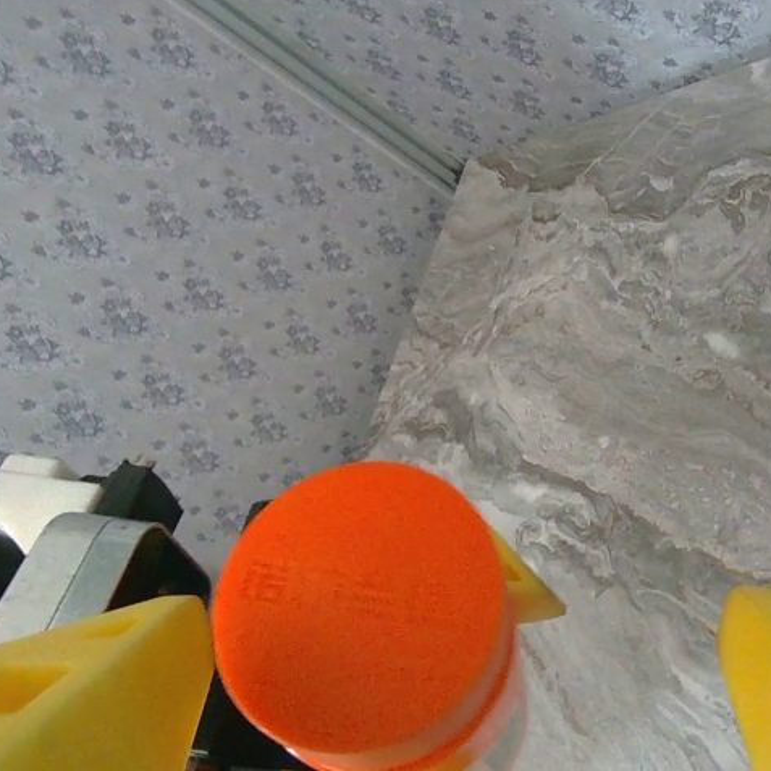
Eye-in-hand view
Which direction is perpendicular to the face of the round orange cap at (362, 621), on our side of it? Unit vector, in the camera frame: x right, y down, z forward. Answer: x=-0.13, y=-0.54, z=-0.83
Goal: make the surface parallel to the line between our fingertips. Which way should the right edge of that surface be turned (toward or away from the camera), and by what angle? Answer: turn it 1 degree away from the camera
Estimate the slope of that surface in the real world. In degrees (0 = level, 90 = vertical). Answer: 45 degrees
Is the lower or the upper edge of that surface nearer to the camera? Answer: lower
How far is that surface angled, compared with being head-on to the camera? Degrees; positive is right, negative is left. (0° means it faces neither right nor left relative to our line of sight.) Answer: -10
